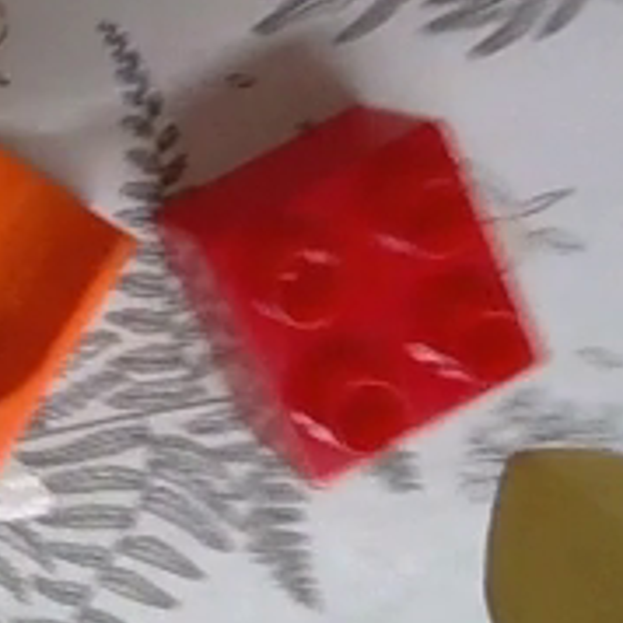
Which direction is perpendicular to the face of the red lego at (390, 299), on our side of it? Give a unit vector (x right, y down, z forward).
x=0.35, y=0.22, z=-0.91
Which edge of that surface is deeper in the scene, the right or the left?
right
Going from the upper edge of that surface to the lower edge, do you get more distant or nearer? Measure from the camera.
more distant
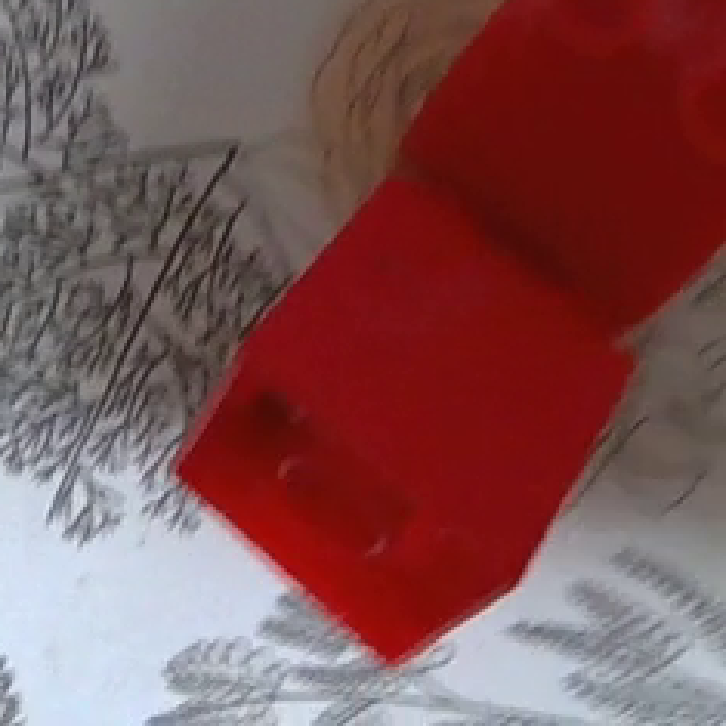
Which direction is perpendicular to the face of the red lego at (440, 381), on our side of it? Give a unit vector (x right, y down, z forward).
x=0.20, y=-0.31, z=-0.93
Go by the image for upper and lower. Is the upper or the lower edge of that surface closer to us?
lower
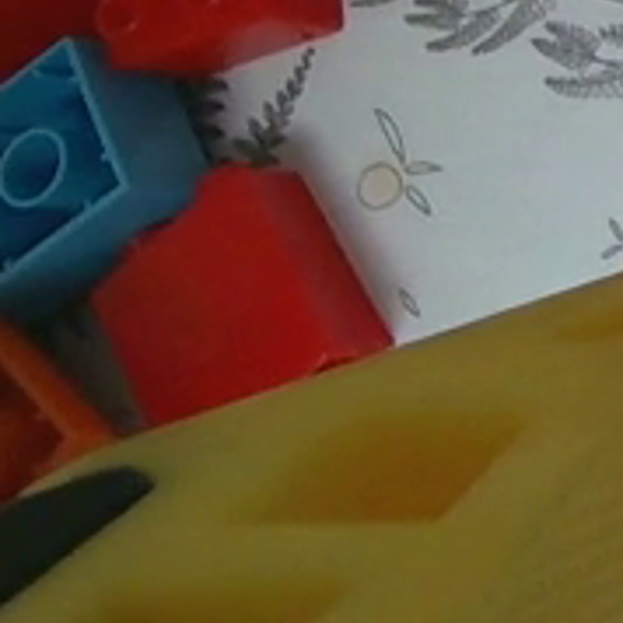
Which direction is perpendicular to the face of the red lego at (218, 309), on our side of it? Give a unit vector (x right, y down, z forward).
x=-0.64, y=0.01, z=-0.77
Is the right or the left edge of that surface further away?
left
